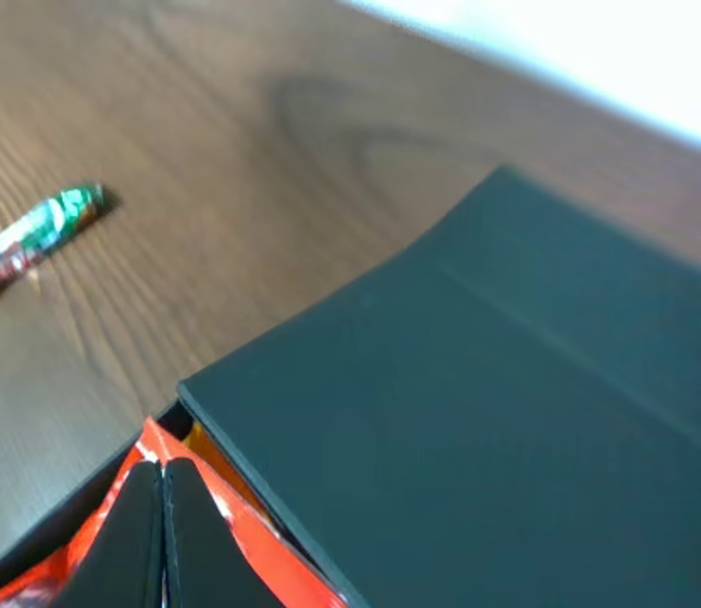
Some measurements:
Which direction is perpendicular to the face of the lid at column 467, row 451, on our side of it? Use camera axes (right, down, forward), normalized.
(0.25, -0.65, -0.71)

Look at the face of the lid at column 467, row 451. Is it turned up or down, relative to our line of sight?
up

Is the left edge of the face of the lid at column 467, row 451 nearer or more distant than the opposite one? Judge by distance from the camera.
nearer

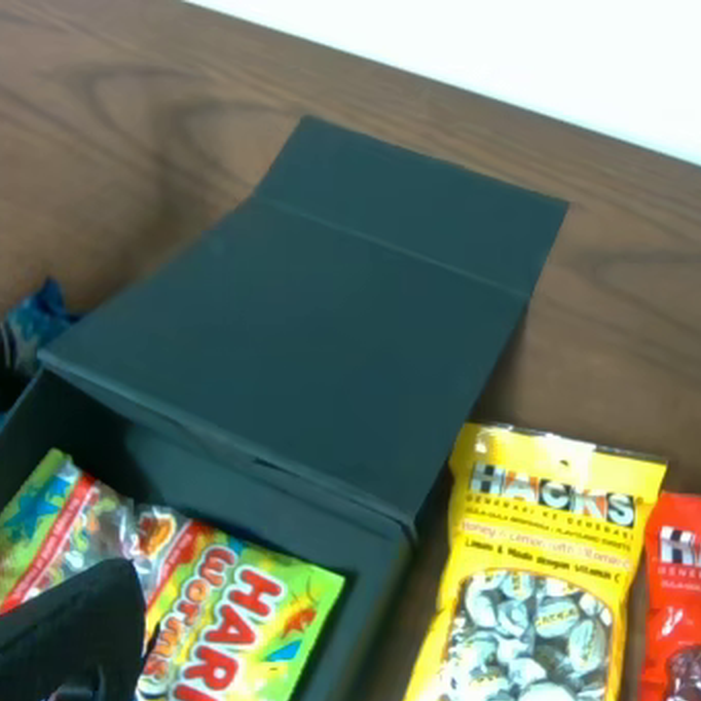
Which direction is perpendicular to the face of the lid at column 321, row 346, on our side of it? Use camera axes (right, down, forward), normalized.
(0.06, -0.73, -0.68)

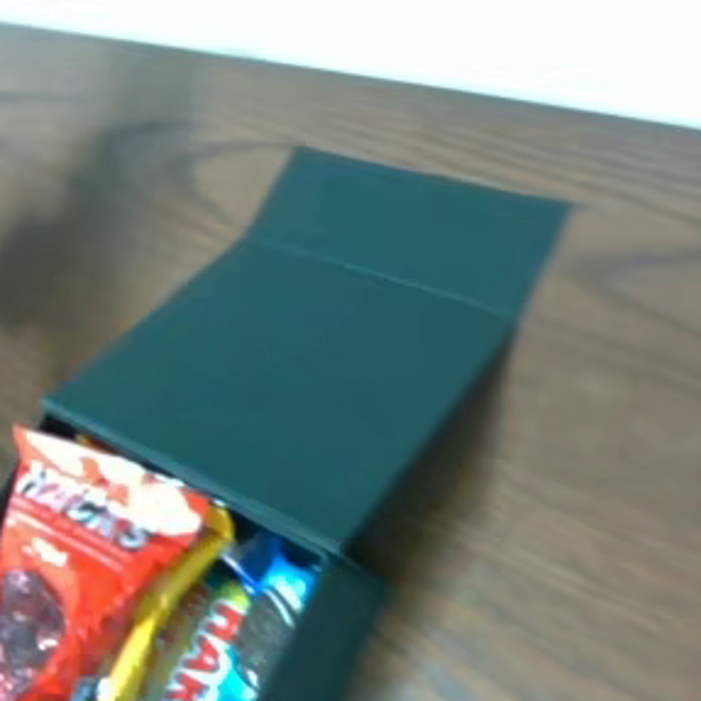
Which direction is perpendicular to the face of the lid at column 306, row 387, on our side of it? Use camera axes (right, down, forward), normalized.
(-0.10, -0.76, -0.64)

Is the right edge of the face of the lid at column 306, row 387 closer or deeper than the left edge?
closer

